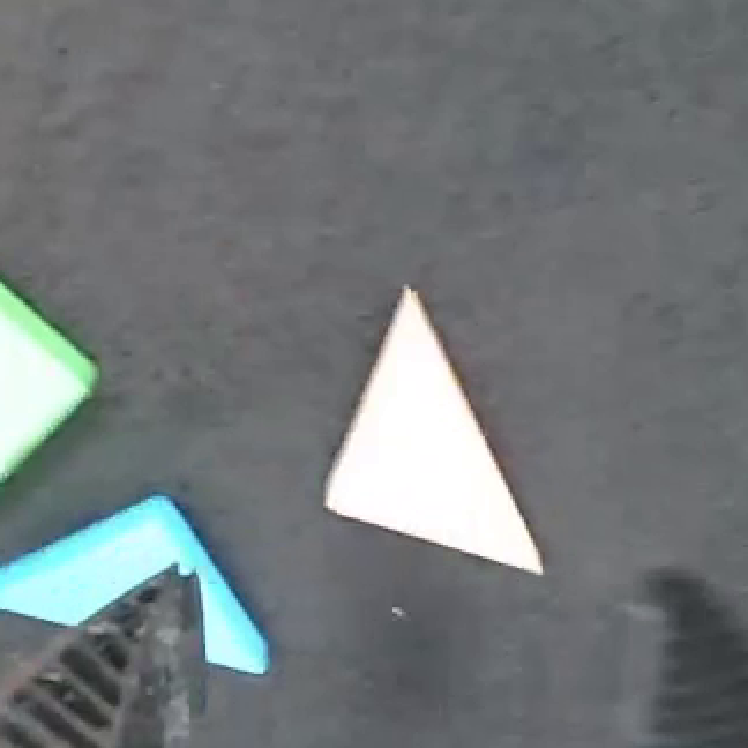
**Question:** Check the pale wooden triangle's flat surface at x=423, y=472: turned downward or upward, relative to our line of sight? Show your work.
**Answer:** Normal (right, down, forward): x=-0.06, y=0.44, z=-0.90
Result: down

